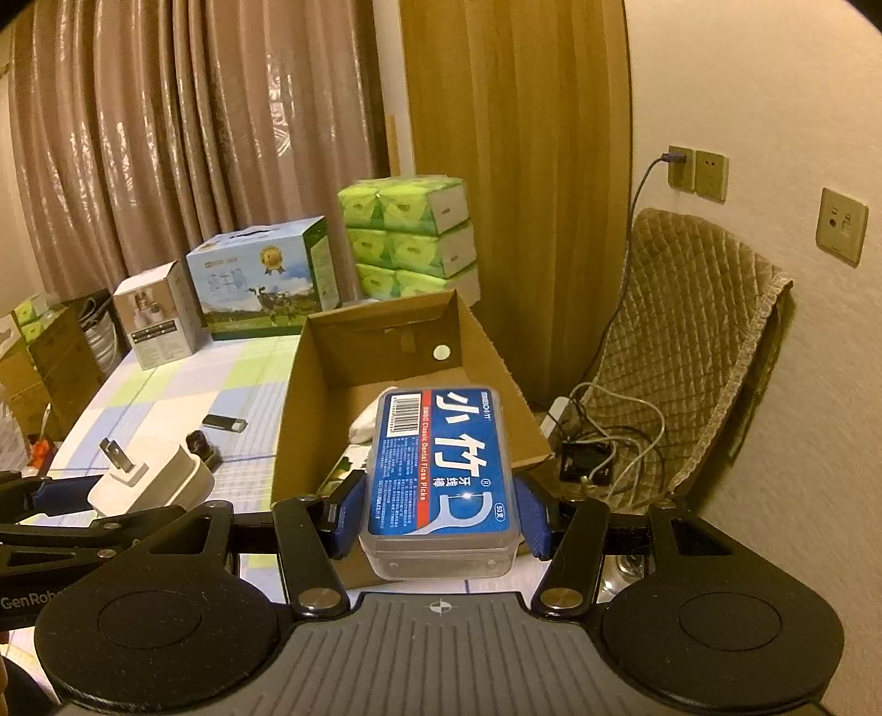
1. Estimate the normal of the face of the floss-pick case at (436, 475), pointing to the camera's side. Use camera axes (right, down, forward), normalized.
[-0.05, -0.83, -0.56]
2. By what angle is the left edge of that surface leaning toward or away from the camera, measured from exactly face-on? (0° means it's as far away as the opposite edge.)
Away by 4°
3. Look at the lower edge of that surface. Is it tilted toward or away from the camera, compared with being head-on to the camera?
Toward
